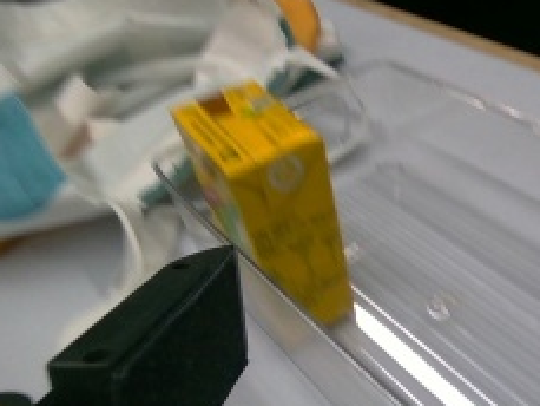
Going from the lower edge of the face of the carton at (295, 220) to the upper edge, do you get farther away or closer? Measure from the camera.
Closer.

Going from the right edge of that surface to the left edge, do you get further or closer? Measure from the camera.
Closer.

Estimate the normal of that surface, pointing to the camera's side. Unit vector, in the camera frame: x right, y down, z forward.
(0.42, 0.49, -0.76)

